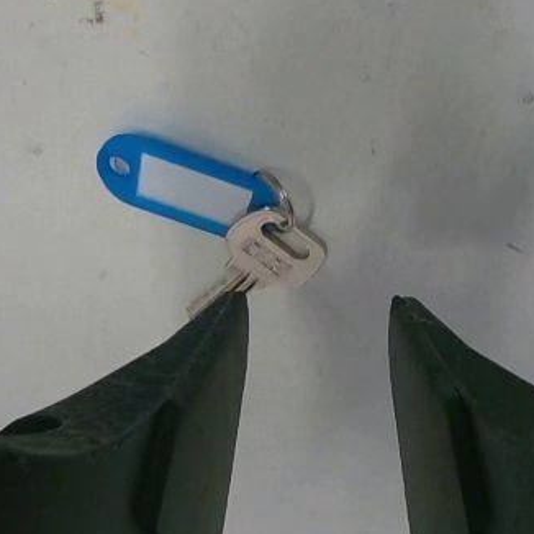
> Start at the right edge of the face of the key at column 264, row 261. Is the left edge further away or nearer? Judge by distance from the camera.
Further away.
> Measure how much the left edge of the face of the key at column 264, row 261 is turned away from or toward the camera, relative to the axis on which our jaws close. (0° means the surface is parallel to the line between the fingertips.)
14° away.
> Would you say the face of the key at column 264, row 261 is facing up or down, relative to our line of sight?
Down.
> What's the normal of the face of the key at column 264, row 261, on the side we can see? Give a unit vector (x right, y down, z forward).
[-0.32, 0.58, -0.75]
